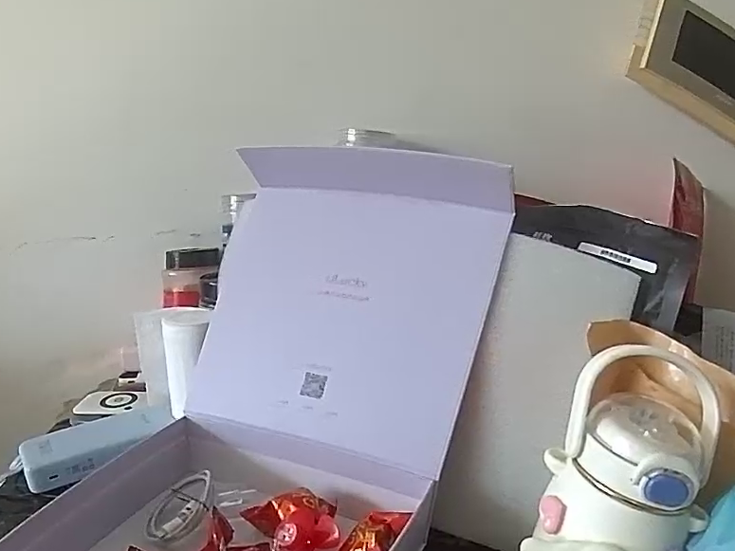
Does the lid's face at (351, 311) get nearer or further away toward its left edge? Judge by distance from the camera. further away
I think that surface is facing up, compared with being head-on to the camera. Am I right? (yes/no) yes
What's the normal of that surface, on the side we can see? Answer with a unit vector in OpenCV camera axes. [-0.26, -0.40, -0.88]
